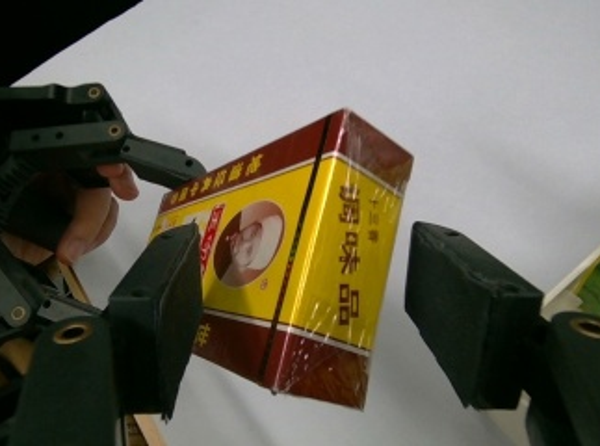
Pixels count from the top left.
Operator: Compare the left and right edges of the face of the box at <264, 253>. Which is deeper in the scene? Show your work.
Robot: Normal (right, down, forward): (-0.72, -0.32, -0.62)
Result: left
